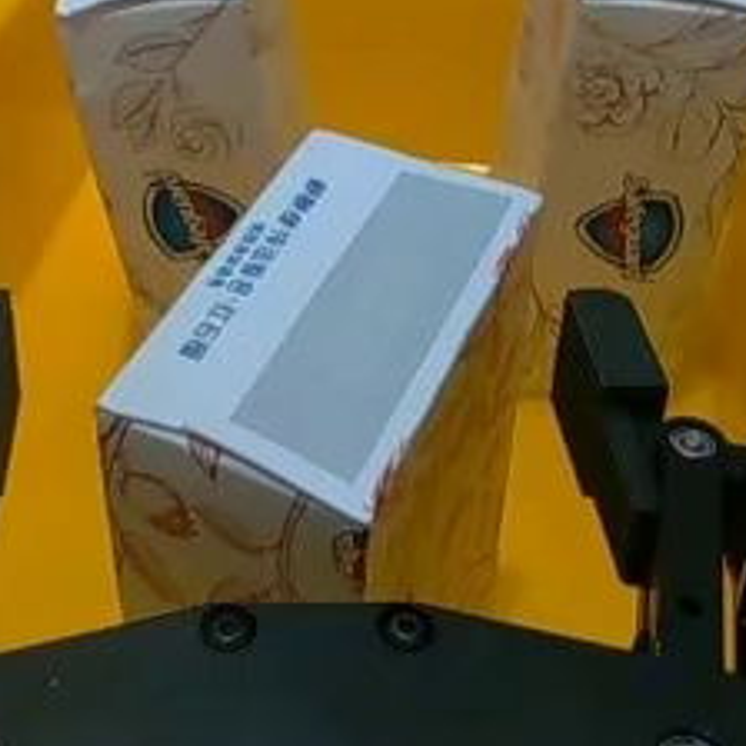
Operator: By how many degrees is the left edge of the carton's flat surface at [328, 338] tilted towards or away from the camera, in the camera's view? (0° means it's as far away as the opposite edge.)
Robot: 0°
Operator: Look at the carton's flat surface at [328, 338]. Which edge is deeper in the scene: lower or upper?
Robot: The upper edge
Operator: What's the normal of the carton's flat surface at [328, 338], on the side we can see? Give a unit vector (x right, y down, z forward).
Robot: [0.02, -0.68, -0.73]
